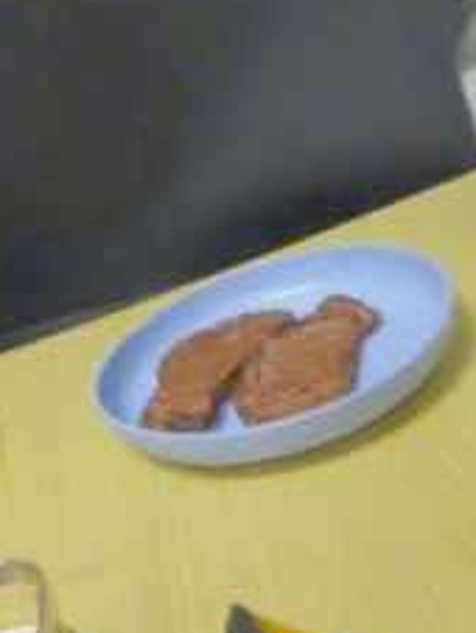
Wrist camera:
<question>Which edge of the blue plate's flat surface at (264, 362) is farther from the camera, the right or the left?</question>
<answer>left</answer>
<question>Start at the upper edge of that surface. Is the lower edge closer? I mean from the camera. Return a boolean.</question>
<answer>true</answer>
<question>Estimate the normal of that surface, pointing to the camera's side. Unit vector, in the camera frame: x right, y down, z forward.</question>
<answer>[-0.37, -0.83, -0.41]</answer>
